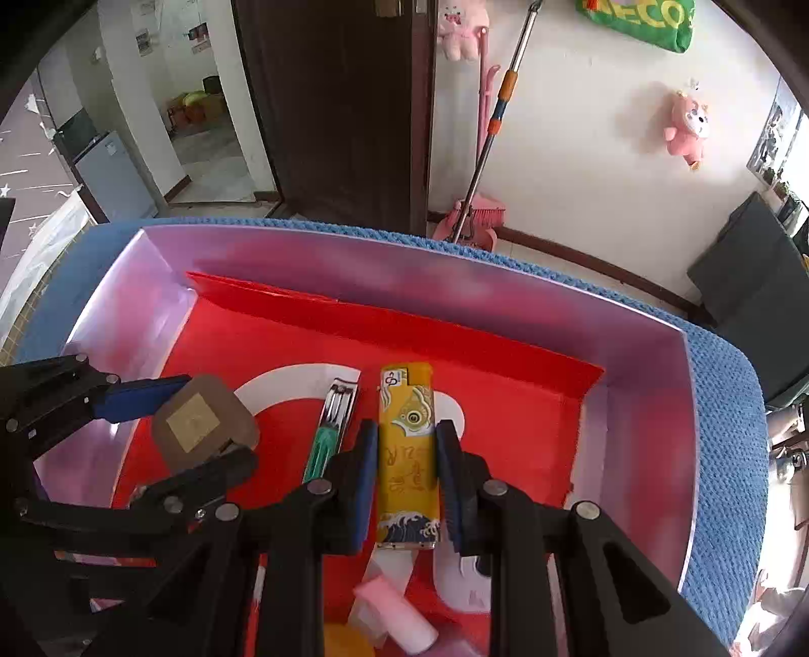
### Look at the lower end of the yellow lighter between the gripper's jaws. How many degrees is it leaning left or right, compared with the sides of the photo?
1 degree right.

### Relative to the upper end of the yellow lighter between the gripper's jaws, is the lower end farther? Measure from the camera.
No.

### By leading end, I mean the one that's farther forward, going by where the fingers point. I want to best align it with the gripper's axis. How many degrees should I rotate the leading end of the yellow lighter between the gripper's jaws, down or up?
Turn it 44 degrees down.

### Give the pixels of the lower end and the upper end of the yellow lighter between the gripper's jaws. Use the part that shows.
[408, 549] and [406, 362]

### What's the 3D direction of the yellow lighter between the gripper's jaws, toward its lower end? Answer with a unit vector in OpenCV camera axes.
(0.01, 0.81, -0.58)

